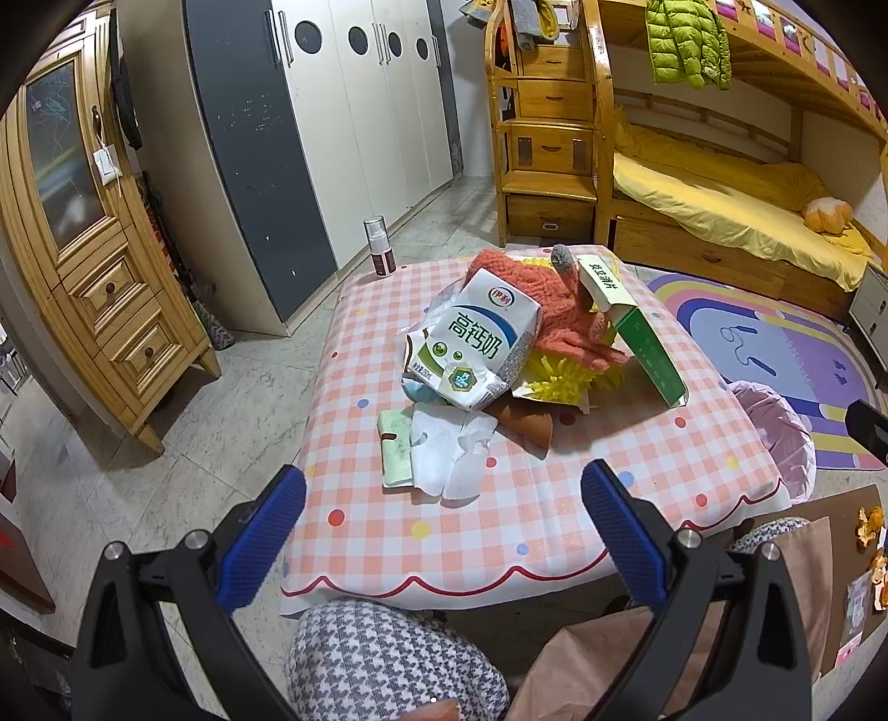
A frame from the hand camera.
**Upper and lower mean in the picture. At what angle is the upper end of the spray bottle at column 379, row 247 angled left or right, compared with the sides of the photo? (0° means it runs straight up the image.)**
15 degrees left

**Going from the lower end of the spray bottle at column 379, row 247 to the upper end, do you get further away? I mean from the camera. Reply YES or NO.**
NO

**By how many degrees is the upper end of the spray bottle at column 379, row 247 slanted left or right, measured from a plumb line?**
1 degree left

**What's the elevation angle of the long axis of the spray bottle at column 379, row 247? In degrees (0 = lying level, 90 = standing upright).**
81 degrees

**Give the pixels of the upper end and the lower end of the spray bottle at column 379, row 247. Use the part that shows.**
column 372, row 217 and column 387, row 276

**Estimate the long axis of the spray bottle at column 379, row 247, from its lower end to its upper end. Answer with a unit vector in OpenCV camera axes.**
x=-0.17, y=-0.82, z=-0.55

